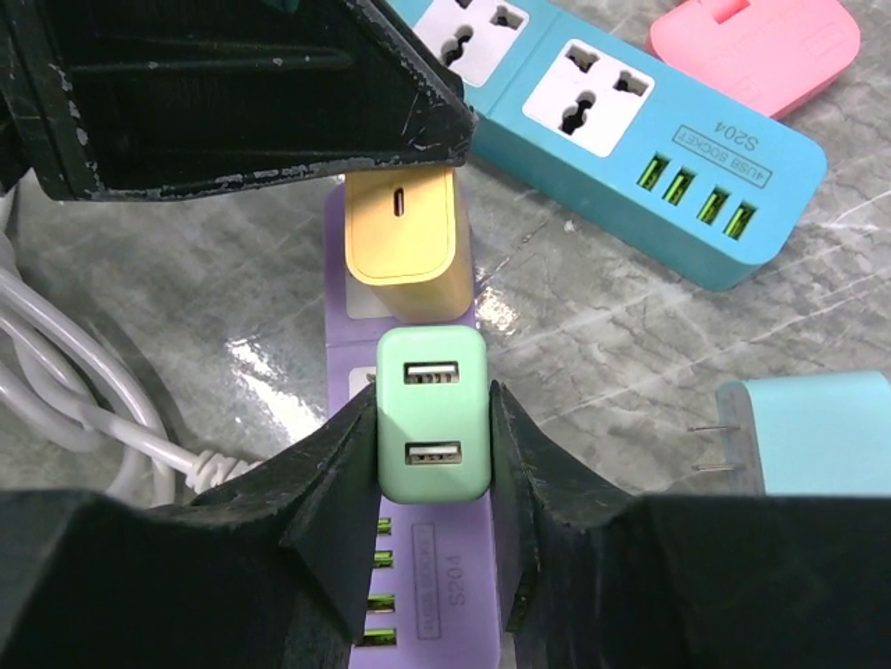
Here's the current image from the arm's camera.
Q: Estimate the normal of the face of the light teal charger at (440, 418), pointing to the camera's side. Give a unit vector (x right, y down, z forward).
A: (0.00, -0.11, -0.99)
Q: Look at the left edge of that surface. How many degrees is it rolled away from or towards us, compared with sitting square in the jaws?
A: towards by 2 deg
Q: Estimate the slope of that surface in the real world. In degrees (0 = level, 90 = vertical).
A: 6 deg
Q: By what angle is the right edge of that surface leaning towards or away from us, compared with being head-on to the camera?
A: towards by 1 deg
